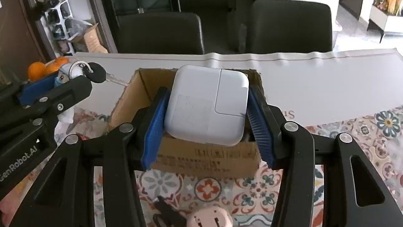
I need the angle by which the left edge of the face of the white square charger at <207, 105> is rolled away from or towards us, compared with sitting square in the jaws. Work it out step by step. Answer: Normal (right, down, forward): [-0.04, -0.17, -0.98]
Line between the fingertips: [1.00, 0.01, -0.03]
Result: away by 1°
